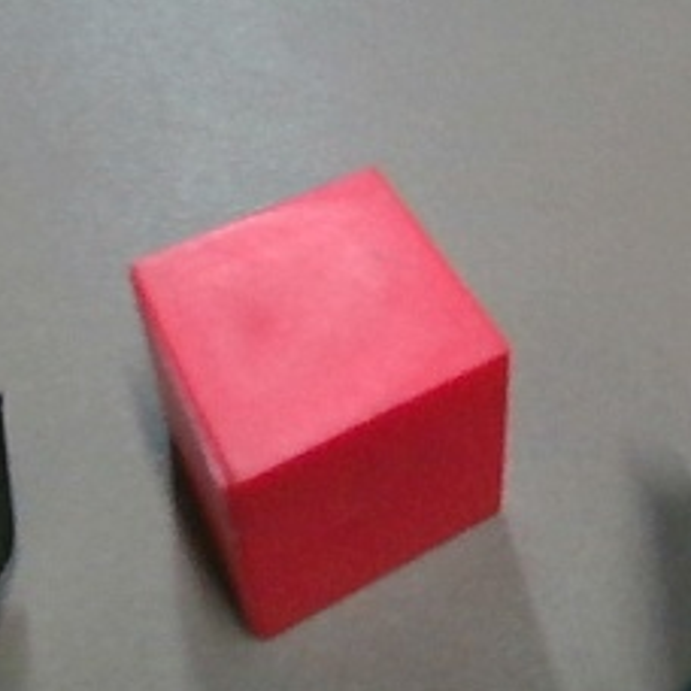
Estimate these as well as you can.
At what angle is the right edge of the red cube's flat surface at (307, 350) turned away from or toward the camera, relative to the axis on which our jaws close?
Away from the camera by 1°.
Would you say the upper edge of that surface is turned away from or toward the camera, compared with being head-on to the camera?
Away from the camera.
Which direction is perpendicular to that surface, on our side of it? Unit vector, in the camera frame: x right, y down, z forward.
[-0.05, -0.56, -0.82]
